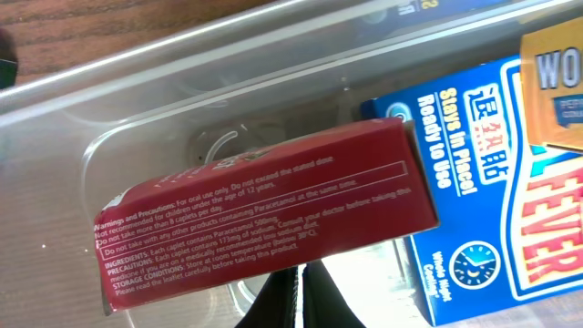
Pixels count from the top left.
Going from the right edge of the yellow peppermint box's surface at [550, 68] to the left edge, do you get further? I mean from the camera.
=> Yes
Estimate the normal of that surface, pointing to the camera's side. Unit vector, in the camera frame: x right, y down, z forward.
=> x=-0.99, y=0.16, z=0.03
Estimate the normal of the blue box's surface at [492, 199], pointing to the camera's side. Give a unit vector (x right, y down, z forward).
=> x=-0.01, y=0.16, z=-0.99
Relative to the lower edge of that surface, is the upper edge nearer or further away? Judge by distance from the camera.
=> Nearer
